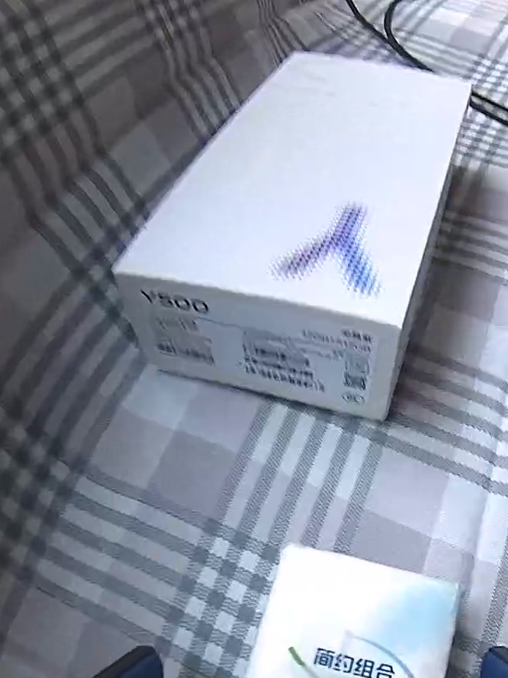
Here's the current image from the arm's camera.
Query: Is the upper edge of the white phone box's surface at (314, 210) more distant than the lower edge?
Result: Yes
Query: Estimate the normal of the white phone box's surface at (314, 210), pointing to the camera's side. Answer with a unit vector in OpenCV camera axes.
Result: [-0.09, -0.63, -0.77]
